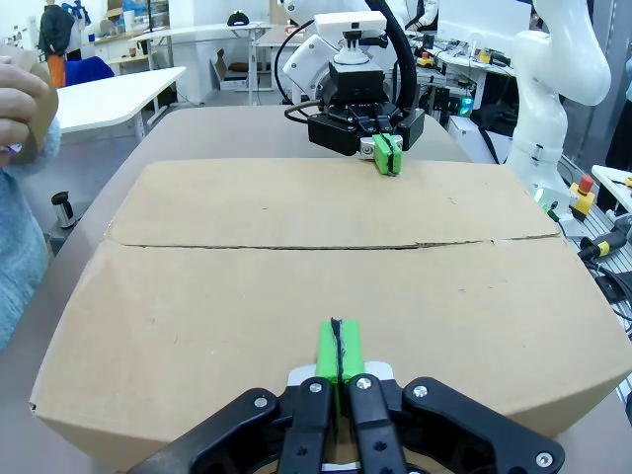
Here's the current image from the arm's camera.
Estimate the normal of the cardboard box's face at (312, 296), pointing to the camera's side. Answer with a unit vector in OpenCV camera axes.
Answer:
(0.03, -0.80, -0.59)
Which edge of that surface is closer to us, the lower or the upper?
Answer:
Lower
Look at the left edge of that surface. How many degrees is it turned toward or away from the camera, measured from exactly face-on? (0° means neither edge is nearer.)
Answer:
2 degrees toward
